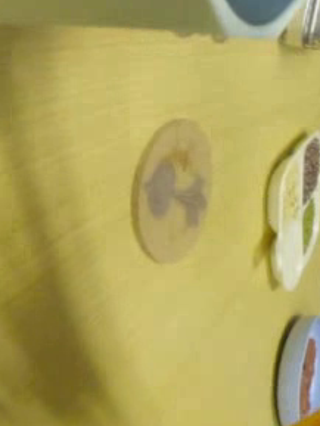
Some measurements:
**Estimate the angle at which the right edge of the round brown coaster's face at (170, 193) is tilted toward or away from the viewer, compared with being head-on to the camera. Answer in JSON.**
{"direction": "away", "degrees": 56}

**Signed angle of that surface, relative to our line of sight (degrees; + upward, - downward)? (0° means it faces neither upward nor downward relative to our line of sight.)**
-9

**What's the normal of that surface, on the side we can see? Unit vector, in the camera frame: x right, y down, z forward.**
(0.82, 0.10, -0.57)

